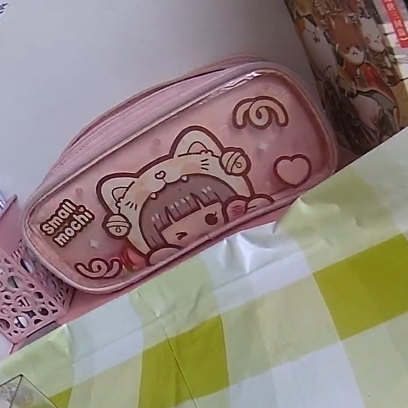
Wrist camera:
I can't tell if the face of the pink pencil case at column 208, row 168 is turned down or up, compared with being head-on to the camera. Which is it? Down.
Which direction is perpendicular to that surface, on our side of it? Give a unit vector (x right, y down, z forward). (0.10, 0.31, -0.94)
